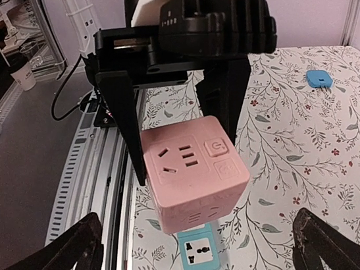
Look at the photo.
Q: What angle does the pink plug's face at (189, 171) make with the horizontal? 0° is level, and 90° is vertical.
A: 9°
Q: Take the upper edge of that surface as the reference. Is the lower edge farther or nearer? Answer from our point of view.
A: Nearer
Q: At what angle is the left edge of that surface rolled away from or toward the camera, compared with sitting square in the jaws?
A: 4° toward
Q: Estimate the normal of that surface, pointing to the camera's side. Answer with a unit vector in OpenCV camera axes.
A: (0.01, -0.64, -0.77)
